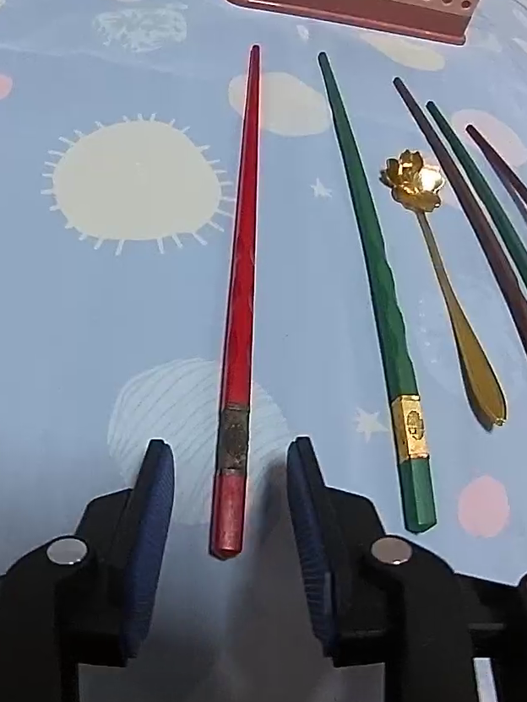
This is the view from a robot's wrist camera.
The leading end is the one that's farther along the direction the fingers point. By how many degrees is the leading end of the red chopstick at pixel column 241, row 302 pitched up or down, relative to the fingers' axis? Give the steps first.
Ends: upper column 255, row 45; lower column 225, row 559
Axis, lower to upper (right, down, forward): x=0.03, y=-0.87, z=0.49
Fingers: x=-0.08, y=-0.33, z=0.94
Result: 41° up
